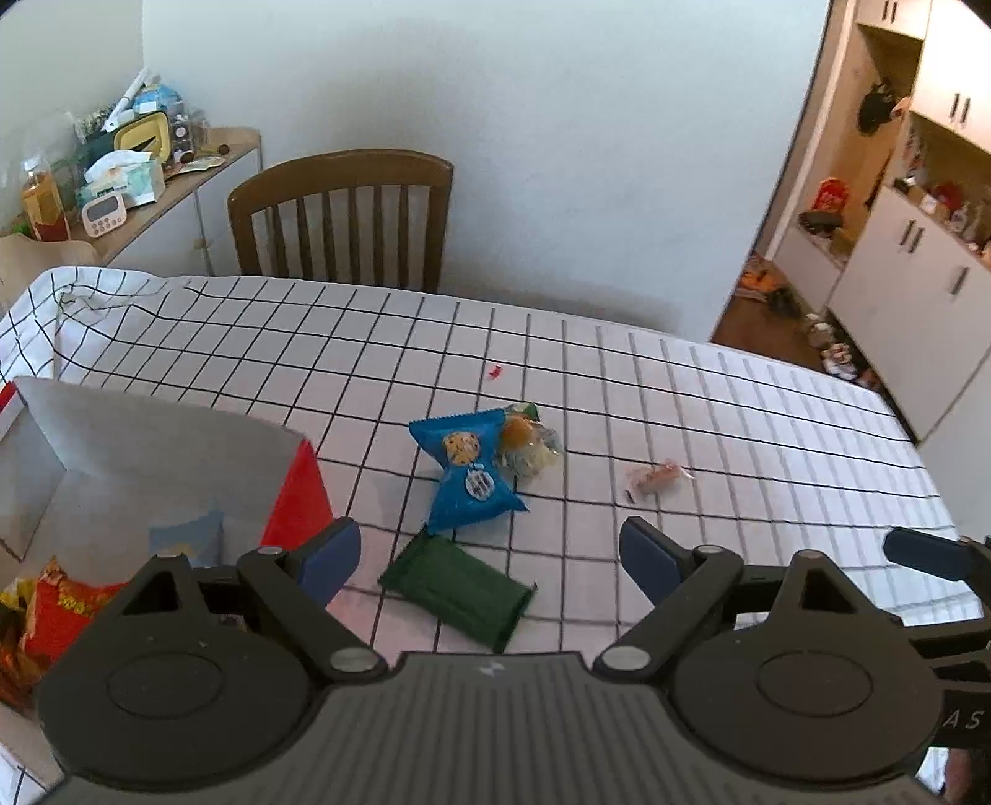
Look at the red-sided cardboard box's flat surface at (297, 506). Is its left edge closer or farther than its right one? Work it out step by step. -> Normal (right, down, forward): (0.99, 0.12, -0.01)
Result: closer
